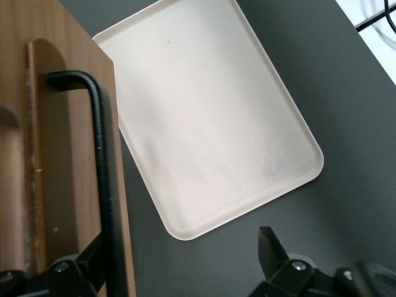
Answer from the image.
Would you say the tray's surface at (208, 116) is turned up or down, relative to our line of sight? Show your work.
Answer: Normal (right, down, forward): [-0.11, -0.09, -0.99]
Result: Up.
